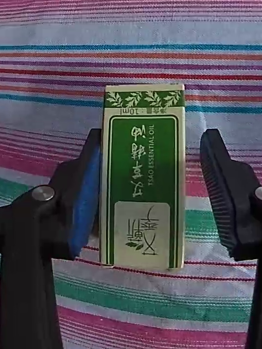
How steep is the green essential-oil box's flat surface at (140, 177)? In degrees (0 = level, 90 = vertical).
5°
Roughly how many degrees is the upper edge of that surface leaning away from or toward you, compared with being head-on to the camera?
0°
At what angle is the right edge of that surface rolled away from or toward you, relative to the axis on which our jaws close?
toward by 6°
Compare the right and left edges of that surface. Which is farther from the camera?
left
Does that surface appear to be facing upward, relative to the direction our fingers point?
yes
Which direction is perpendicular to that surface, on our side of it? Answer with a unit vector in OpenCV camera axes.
x=-0.17, y=0.00, z=-0.98
